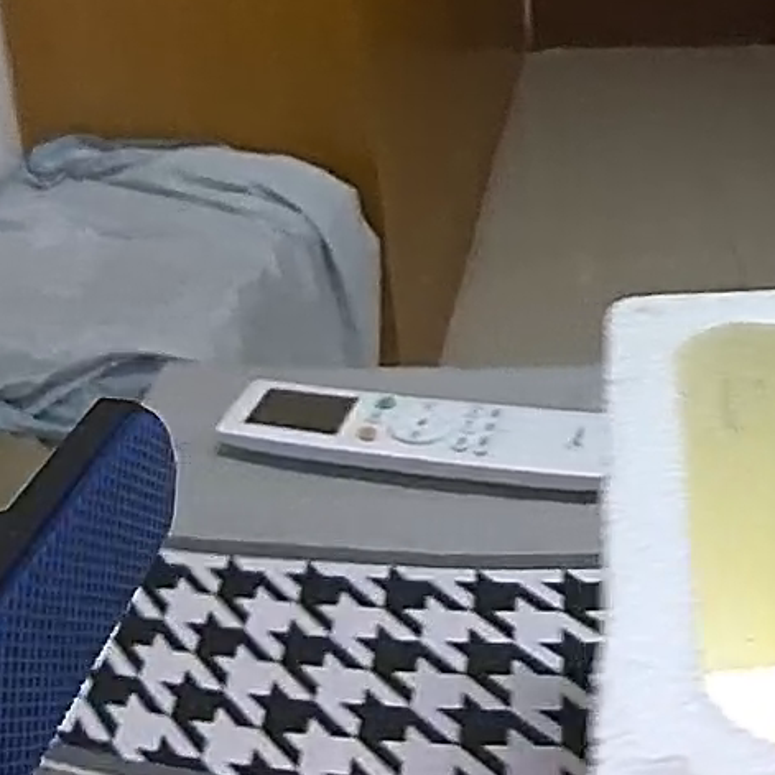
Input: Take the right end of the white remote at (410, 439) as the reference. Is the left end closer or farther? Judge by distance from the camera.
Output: Farther.
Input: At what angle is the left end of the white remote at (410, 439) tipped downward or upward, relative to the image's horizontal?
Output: Upward by 7°.
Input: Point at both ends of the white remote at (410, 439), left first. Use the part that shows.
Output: (218, 410) and (604, 459)
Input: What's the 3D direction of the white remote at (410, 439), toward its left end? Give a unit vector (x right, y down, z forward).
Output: x=-0.95, y=-0.10, z=0.31
